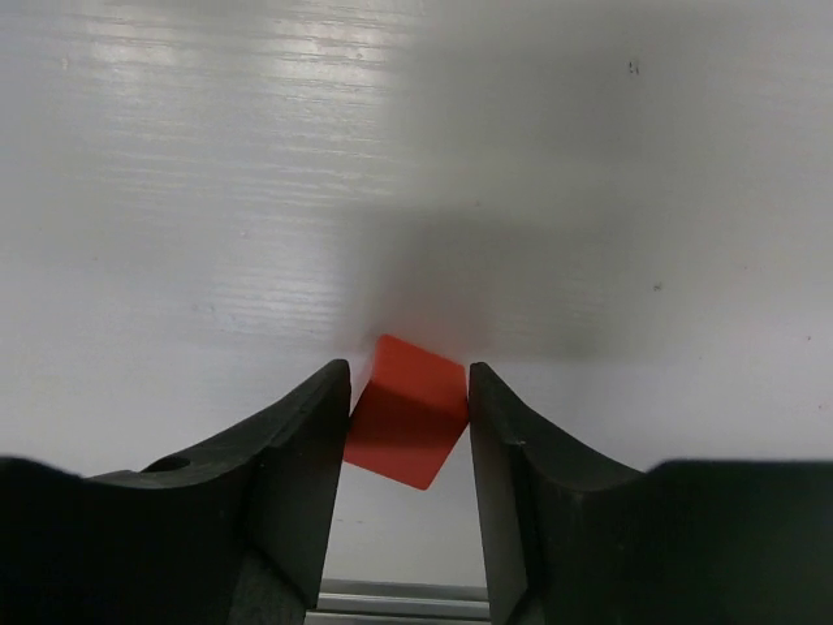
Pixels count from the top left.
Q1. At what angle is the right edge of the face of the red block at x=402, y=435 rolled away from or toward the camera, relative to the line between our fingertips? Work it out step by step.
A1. Normal (right, down, forward): (-0.02, 0.34, -0.94)
Line between the fingertips: (1.00, 0.00, -0.03)
Result: 0 degrees

